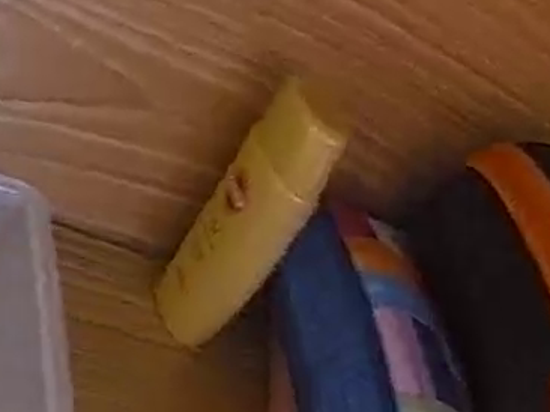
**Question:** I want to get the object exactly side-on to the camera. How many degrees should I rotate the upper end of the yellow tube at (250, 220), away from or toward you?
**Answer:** turn it away from me by 27 degrees

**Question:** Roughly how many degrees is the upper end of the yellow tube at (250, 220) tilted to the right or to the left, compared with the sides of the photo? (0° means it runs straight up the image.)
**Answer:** to the right by 33 degrees

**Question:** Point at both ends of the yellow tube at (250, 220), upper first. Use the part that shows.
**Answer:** (322, 97) and (169, 337)

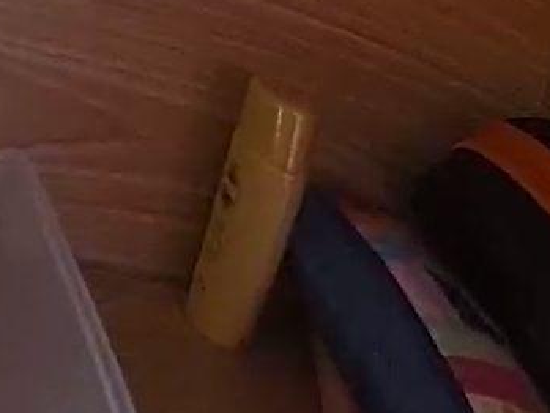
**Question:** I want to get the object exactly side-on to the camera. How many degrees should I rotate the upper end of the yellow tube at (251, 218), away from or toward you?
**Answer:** turn it away from me by 19 degrees

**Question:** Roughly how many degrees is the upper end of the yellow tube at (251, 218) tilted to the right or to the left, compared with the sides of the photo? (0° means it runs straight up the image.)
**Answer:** to the right by 18 degrees

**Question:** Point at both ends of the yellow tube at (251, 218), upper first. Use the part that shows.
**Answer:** (288, 91) and (208, 344)

